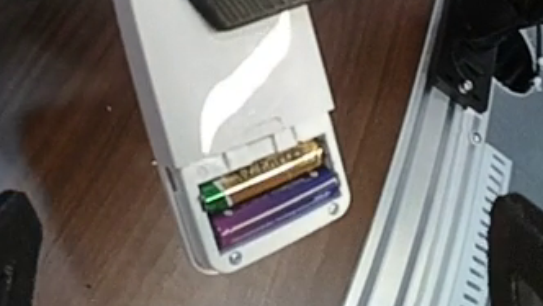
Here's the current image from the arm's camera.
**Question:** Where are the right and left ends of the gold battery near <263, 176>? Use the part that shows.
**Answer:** <323, 148> and <201, 203>

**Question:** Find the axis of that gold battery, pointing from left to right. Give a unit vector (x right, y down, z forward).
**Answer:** x=0.80, y=-0.36, z=0.48

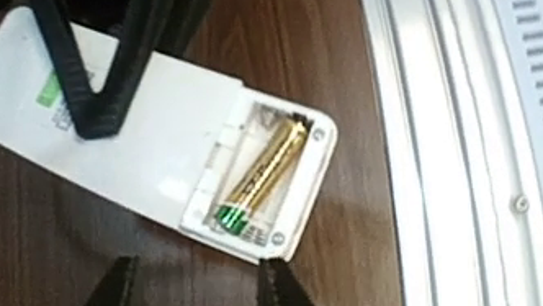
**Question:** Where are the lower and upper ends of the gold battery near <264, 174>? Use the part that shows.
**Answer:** <223, 228> and <303, 119>

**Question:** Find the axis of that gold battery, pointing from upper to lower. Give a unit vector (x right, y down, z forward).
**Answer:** x=-0.58, y=0.80, z=-0.15

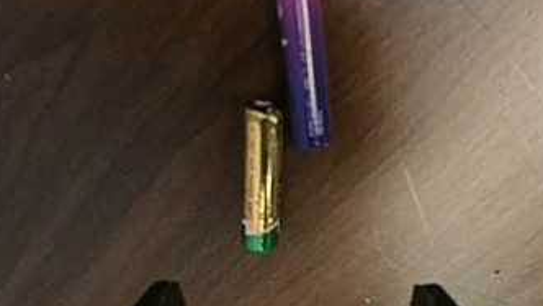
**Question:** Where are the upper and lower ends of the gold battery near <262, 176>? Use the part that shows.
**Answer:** <265, 100> and <260, 252>

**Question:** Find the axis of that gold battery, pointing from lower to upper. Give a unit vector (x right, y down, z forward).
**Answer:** x=0.04, y=-0.93, z=-0.37

